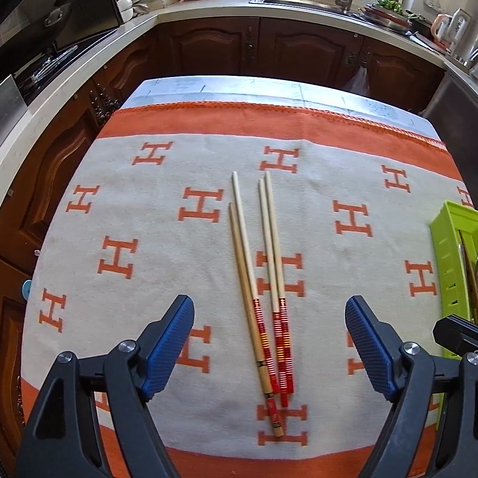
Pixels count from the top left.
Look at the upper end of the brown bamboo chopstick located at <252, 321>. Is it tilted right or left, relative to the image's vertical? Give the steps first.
Ends: upper <230, 203>; lower <278, 436>
Result: left

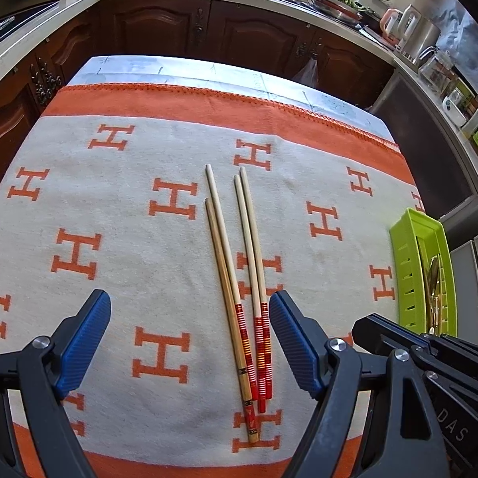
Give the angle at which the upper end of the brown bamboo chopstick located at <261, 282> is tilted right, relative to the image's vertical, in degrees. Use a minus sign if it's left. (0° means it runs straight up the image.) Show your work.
Ends: upper <242, 166>; lower <269, 399>
Result: -7

